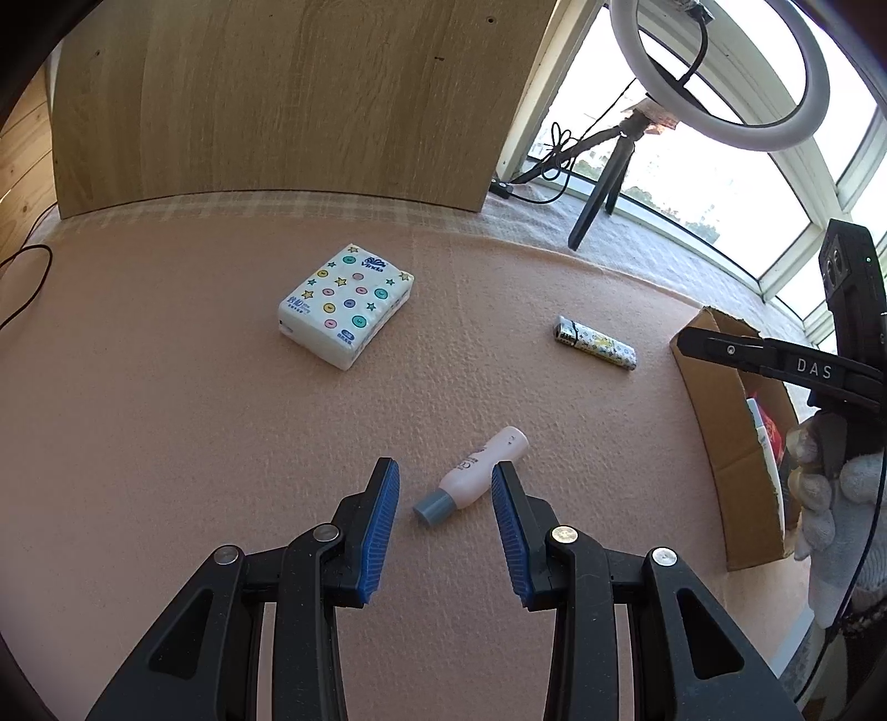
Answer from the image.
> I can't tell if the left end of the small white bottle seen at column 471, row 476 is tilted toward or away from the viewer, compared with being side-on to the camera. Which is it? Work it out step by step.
Ends: left column 422, row 521; right column 519, row 429
Axis, right to left (right, down, forward): (-0.71, 0.52, -0.47)
Result: Toward
